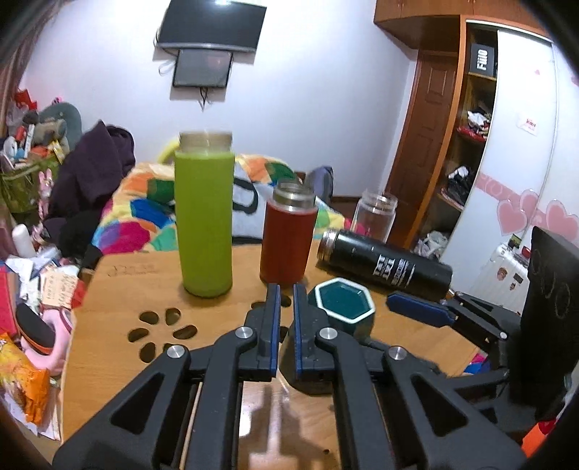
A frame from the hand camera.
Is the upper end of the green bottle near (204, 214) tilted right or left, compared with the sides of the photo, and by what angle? 0°
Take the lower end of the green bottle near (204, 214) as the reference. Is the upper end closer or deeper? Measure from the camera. closer
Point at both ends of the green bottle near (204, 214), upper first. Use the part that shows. (207, 132) and (209, 297)
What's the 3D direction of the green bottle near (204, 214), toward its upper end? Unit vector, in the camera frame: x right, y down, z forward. x=0.15, y=-0.88, z=-0.44
